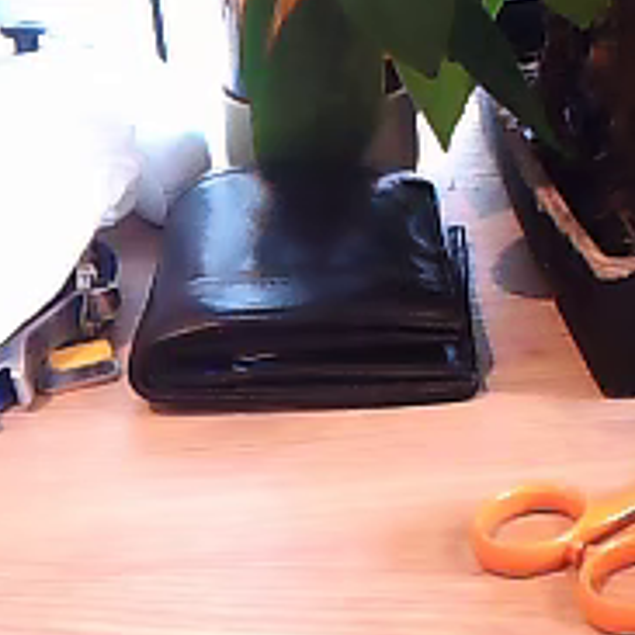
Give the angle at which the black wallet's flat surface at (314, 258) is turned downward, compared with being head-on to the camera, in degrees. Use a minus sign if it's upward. -61
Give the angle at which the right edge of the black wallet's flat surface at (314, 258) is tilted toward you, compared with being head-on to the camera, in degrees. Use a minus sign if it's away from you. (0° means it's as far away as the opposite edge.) 7
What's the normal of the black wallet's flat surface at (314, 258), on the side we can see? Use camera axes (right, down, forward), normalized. [-0.06, -0.86, -0.51]
